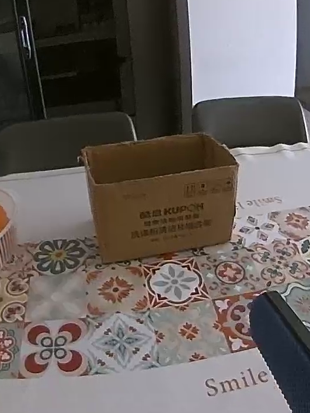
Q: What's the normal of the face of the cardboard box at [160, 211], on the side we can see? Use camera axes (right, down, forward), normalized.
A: (0.24, 0.54, -0.81)
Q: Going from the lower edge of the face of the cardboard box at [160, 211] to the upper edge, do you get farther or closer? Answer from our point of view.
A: Closer
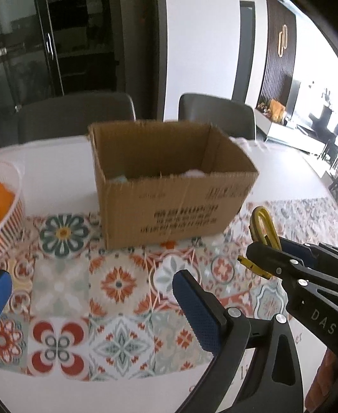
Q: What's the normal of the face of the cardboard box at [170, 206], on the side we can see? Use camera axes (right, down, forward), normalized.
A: (0.31, 0.76, -0.57)
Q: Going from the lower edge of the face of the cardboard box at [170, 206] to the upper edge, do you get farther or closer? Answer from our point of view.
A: Closer
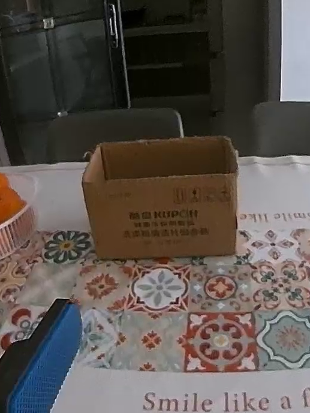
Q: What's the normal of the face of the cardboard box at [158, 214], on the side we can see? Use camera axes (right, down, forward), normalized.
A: (-0.07, 0.55, -0.83)
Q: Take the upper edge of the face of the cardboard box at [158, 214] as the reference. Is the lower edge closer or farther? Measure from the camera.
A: Farther
